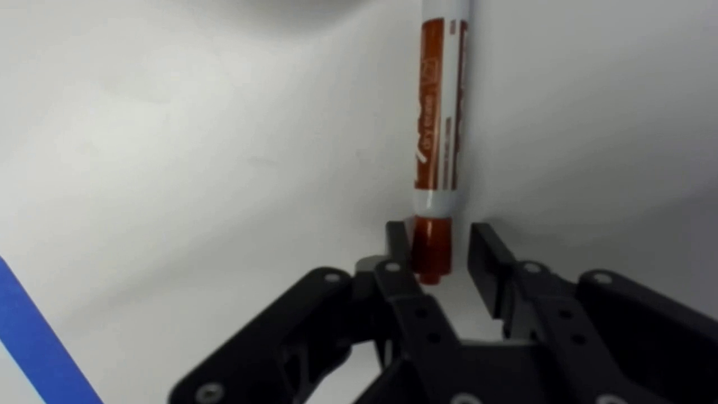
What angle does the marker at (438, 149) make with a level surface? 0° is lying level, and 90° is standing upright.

0°

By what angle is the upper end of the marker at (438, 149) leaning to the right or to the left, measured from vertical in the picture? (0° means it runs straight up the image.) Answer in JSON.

{"direction": "right", "degrees": 4}

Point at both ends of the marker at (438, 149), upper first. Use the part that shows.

(448, 0) and (429, 284)

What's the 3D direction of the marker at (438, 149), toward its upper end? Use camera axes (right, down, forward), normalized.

[0.04, -0.99, -0.15]

